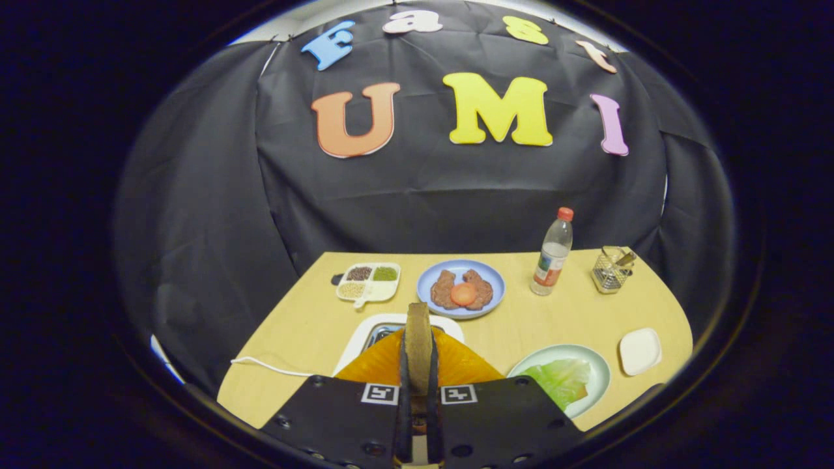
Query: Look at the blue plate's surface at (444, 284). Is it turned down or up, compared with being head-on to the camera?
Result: up
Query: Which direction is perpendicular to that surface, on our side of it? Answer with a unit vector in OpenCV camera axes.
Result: [-0.09, -0.88, -0.47]
